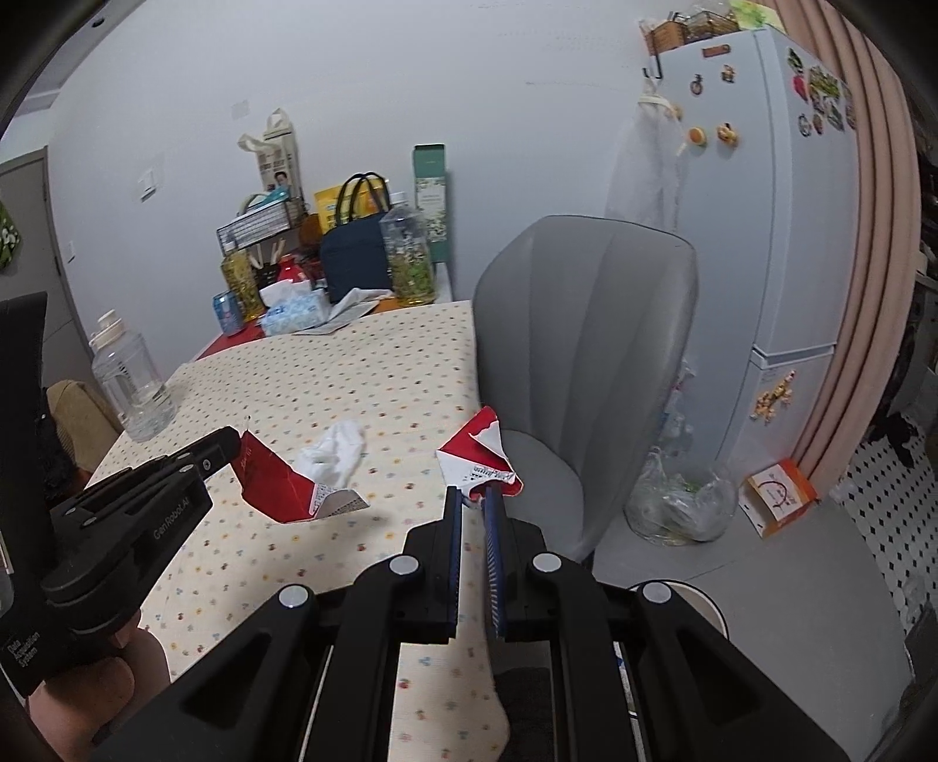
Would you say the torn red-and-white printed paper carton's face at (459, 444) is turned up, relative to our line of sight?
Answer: Yes
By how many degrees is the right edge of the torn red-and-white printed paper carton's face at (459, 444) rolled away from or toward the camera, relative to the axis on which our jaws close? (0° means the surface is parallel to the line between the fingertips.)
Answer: 3° toward the camera
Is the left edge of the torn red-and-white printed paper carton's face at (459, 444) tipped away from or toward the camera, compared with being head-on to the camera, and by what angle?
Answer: 5° away from the camera
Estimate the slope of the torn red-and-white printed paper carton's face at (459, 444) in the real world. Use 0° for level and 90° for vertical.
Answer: 10°
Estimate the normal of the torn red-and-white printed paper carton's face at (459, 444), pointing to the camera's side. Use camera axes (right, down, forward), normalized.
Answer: (-0.05, -0.74, -0.67)
